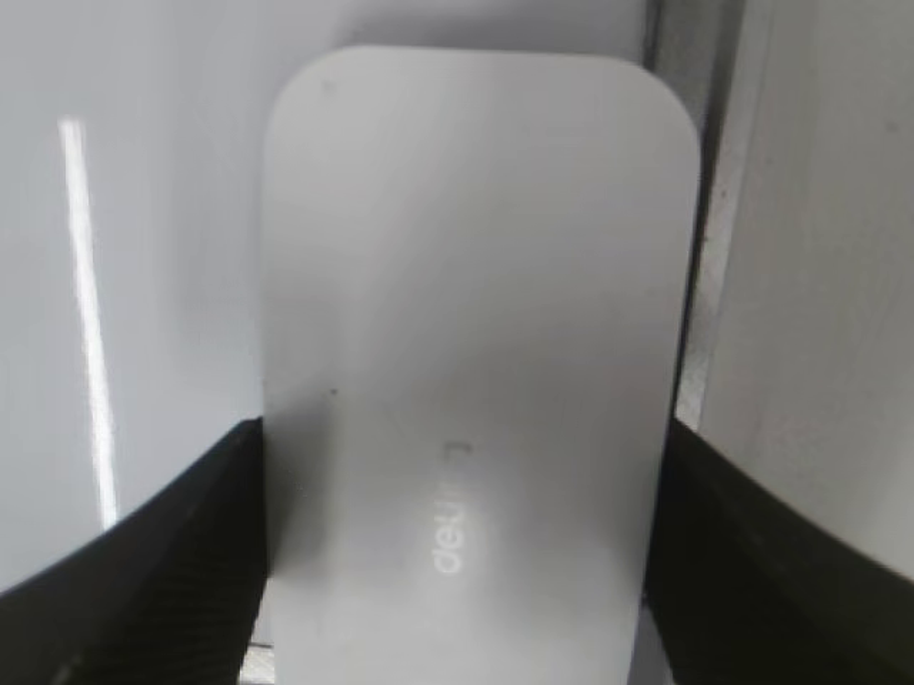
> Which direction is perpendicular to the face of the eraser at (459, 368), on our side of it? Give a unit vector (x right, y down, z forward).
[-0.06, 0.25, -0.97]
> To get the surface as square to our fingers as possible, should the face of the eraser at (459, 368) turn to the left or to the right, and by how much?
Turn it to the right by 5°.
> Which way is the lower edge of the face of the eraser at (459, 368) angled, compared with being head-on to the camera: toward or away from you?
Away from me.
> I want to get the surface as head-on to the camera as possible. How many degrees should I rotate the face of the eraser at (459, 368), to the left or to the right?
Turn it to the right by 3°.
